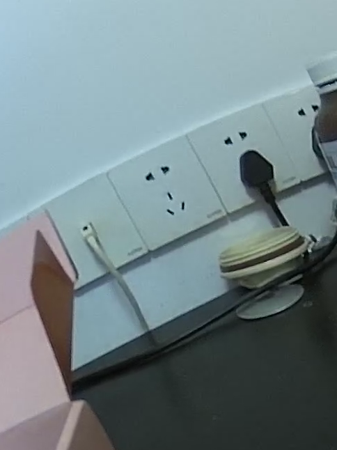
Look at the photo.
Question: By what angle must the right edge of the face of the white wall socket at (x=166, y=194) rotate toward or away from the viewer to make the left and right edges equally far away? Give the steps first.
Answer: Normal (right, down, forward): [0.10, 0.02, -0.99]
Result: turn it toward the viewer by 6°

